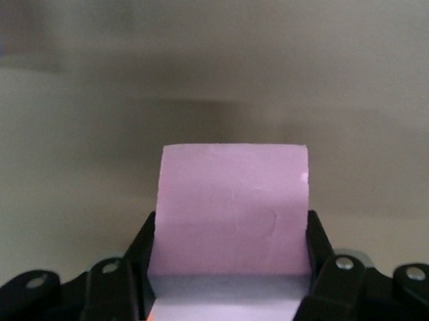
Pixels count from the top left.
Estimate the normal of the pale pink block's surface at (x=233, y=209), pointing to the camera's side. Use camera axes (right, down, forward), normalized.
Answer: (-0.12, -0.35, -0.93)
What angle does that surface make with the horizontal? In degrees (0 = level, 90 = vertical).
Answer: 51 degrees.
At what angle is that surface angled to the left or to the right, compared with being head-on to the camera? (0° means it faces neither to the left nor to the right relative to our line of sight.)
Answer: 4 degrees left.
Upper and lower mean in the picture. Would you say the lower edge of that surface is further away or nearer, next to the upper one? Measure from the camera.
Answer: Nearer.
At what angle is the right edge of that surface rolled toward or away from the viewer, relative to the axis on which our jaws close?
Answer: 1 degree toward.
